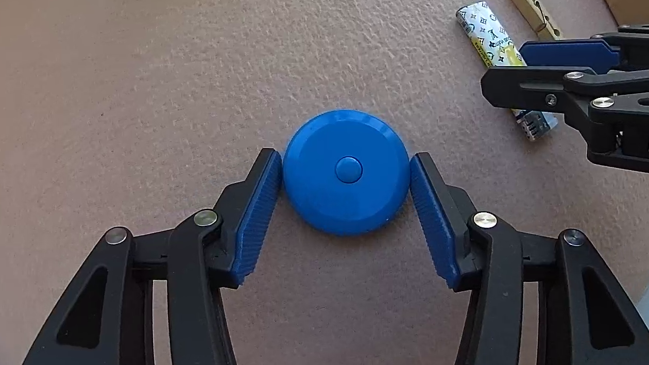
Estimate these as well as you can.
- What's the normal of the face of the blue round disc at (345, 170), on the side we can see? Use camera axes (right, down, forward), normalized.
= [0.02, -0.04, -1.00]
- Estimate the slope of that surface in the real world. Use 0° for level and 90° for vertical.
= 4°
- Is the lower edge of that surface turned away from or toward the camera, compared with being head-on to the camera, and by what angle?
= 5° toward
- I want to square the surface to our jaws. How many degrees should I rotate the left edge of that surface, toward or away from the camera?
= turn it 4° away from the camera
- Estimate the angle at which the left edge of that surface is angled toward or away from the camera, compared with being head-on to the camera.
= 5° toward
